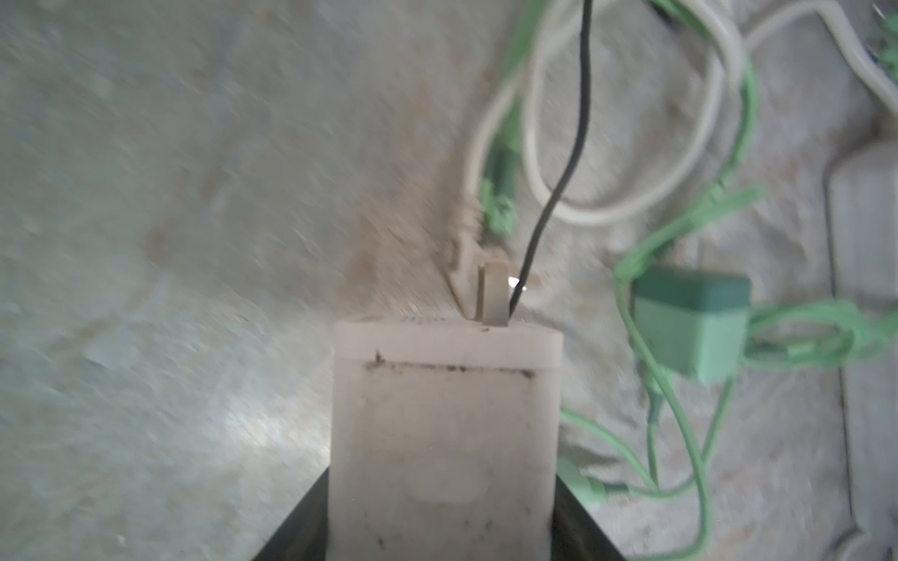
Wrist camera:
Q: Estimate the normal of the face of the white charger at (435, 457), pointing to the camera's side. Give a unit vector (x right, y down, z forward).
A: (0.08, 0.01, -1.00)
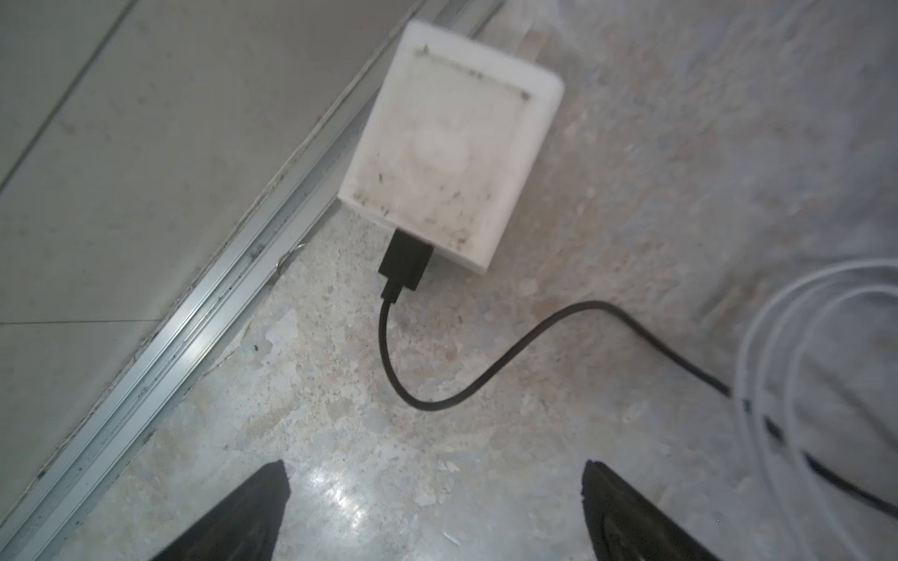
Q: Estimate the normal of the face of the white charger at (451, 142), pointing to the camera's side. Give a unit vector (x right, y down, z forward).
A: (-0.09, -0.05, -0.99)
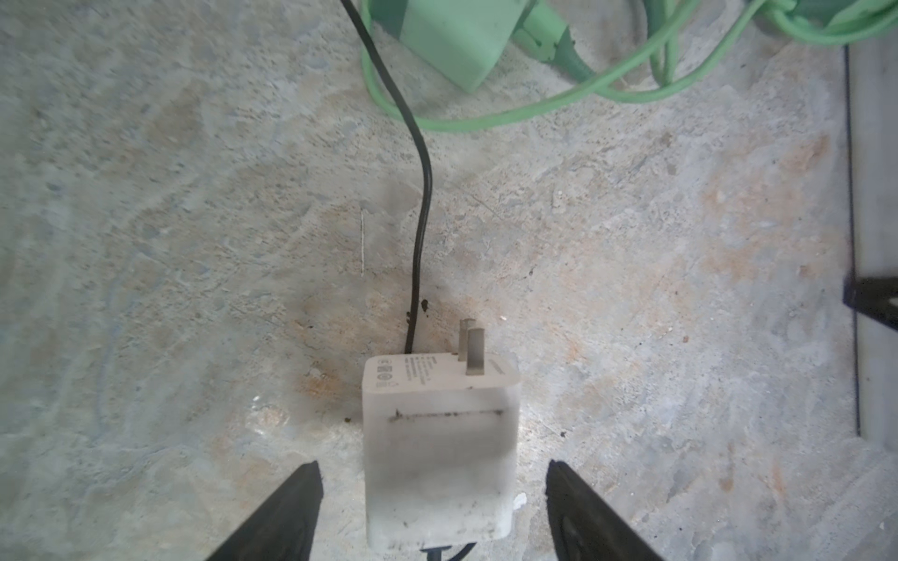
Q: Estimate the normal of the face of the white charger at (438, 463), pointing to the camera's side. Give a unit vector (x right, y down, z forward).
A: (0.17, 0.10, -0.98)
